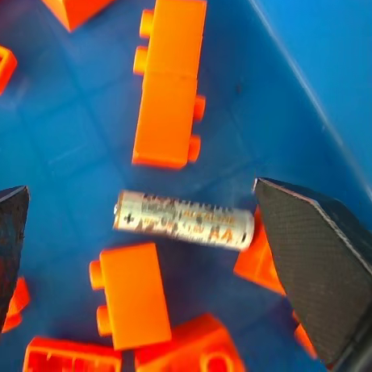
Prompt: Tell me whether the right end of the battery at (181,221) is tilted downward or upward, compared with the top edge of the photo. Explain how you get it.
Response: Ends: right (253,235); left (114,208)
Result: down

